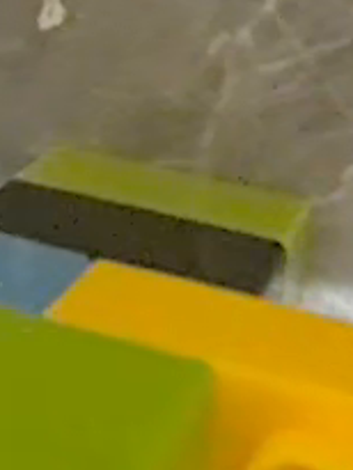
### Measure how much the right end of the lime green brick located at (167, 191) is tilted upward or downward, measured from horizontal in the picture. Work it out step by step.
Ends: right (313, 224); left (26, 159)
Result: down by 13°

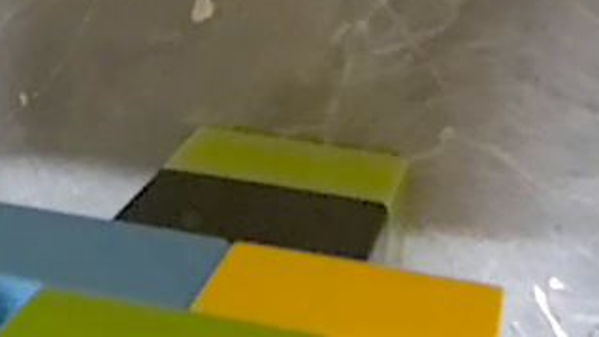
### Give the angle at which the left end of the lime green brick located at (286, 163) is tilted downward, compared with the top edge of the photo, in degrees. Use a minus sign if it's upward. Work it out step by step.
Ends: left (169, 144); right (404, 182)
Result: -9

